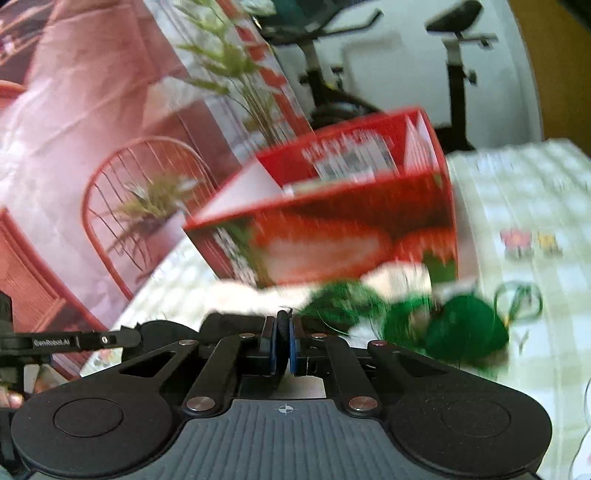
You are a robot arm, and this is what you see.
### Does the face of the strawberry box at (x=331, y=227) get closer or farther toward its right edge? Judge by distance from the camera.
Closer

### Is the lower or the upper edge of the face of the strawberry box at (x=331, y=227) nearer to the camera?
The upper edge

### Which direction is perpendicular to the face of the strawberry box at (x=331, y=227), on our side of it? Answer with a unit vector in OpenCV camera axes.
[-0.33, 0.62, -0.71]

